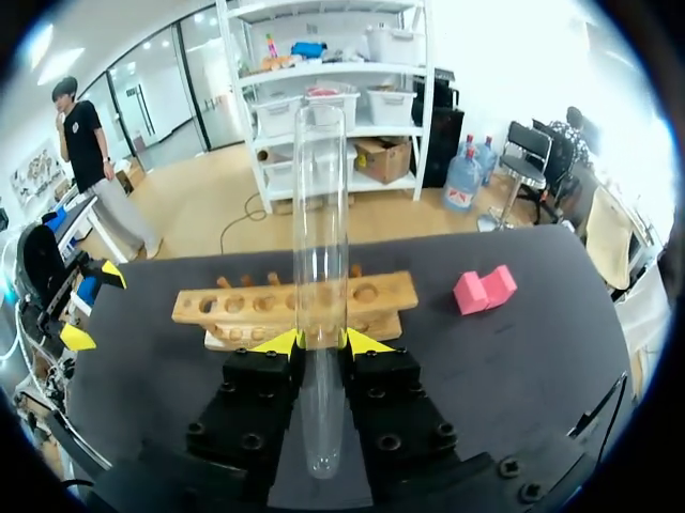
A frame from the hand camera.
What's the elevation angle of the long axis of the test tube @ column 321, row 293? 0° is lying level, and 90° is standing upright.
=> 37°
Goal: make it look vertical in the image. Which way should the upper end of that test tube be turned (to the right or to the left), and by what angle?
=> Turn it 1° to the right
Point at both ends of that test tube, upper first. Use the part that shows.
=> column 320, row 104 and column 326, row 478
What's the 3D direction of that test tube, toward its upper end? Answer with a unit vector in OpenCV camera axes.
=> [-0.02, -1.00, 0.05]
